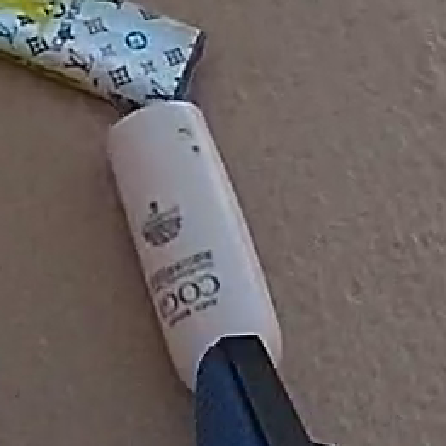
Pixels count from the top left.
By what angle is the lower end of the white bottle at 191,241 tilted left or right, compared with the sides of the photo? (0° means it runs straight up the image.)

18° right

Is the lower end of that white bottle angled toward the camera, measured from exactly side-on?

yes

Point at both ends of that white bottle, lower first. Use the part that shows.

233,377 and 147,105

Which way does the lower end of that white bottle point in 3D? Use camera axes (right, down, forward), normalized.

x=0.31, y=0.90, z=-0.30

